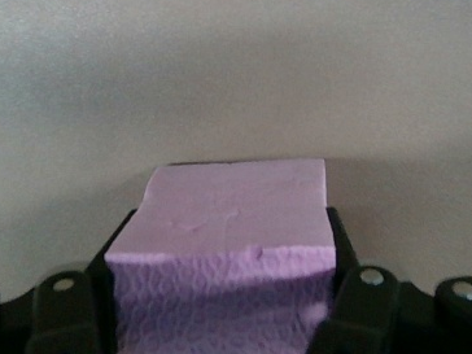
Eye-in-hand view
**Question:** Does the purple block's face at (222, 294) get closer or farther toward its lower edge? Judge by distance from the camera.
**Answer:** Farther.

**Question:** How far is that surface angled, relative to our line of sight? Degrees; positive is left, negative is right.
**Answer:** 8

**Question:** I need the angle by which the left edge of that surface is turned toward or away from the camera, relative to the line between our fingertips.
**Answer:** Away from the camera by 3°.

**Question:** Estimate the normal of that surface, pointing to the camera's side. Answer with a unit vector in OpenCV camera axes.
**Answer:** [-0.10, 0.29, -0.95]

